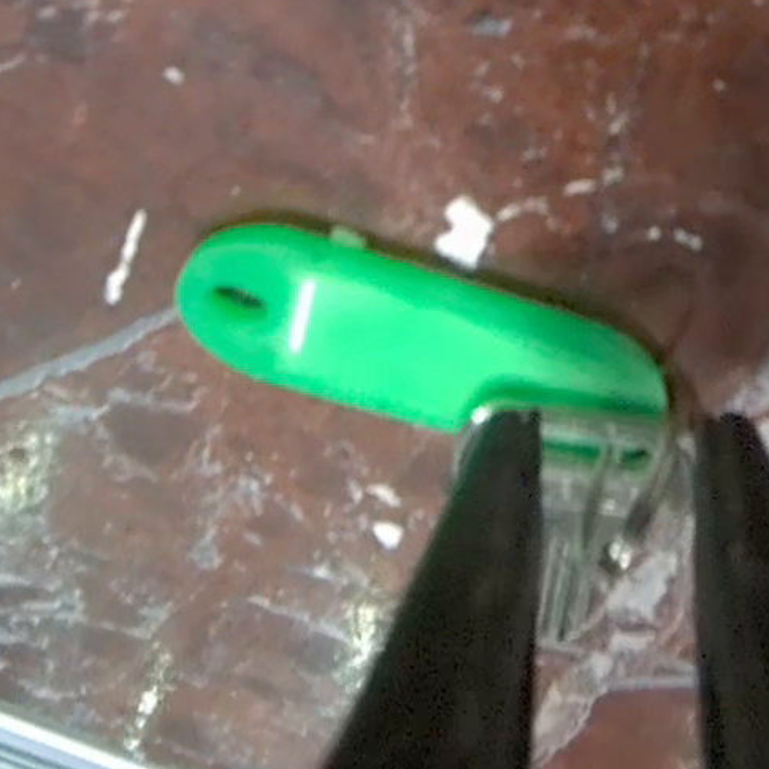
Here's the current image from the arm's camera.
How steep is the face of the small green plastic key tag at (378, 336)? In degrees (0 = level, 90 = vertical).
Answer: 9 degrees
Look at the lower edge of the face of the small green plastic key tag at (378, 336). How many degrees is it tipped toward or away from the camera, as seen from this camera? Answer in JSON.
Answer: {"direction": "away", "degrees": 48}
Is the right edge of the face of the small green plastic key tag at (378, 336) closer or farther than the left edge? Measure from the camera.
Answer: Closer
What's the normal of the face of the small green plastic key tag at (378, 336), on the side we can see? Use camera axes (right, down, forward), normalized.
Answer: (-0.28, 0.74, -0.61)
